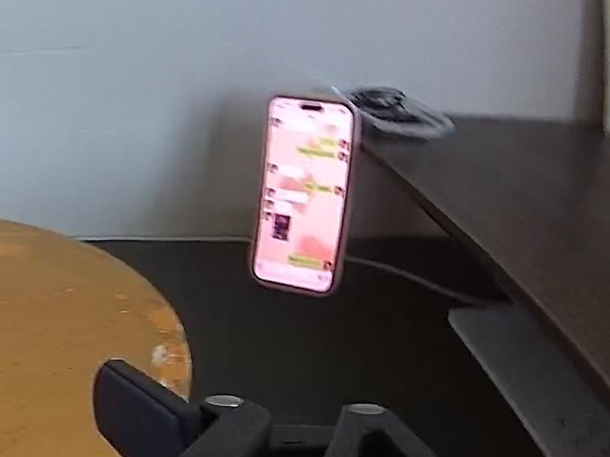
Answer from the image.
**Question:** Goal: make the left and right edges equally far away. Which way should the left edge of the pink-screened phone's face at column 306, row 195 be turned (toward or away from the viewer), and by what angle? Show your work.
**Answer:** Normal (right, down, forward): (-0.12, 0.15, -0.98)
Result: Turn it toward the viewer by 7 degrees.

